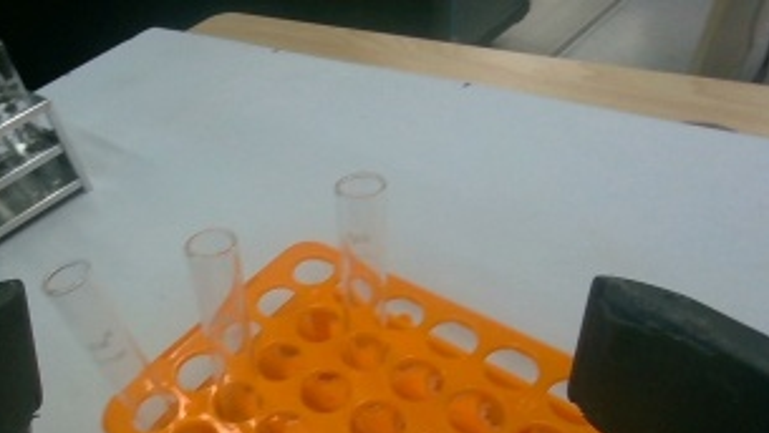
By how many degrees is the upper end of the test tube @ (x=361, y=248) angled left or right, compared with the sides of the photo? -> left by 1°
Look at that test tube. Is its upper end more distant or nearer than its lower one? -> nearer
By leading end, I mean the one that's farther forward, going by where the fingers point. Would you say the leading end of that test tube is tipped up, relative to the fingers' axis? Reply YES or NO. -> NO
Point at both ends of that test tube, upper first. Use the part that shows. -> (x=359, y=172) and (x=362, y=323)
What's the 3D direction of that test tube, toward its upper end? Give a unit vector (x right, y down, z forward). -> (0.01, -0.66, -0.75)
